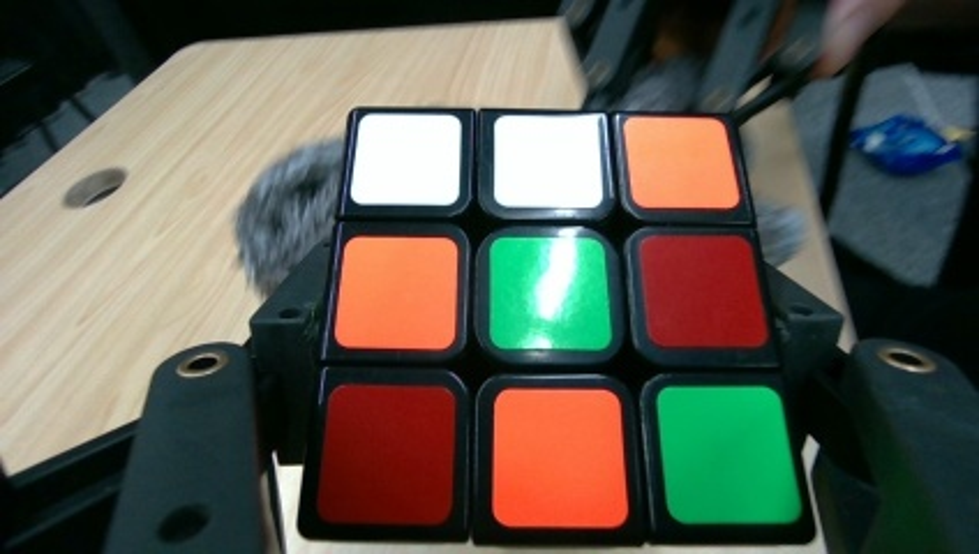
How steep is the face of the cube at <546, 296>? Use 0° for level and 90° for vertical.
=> 21°
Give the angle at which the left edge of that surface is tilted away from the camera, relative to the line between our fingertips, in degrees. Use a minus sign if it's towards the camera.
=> 3
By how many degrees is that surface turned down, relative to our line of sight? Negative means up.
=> -18
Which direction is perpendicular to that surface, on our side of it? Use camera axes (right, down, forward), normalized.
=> x=-0.05, y=-0.34, z=-0.94
